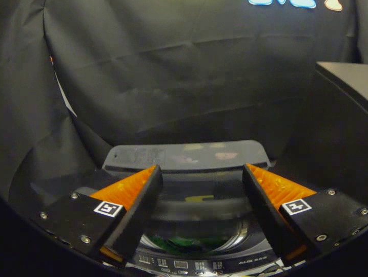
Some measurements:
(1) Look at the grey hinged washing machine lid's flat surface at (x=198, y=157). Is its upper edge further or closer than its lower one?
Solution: Further
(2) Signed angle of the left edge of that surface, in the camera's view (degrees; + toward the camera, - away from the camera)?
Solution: -3
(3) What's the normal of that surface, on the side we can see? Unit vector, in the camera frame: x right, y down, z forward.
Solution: [-0.10, -0.67, -0.74]
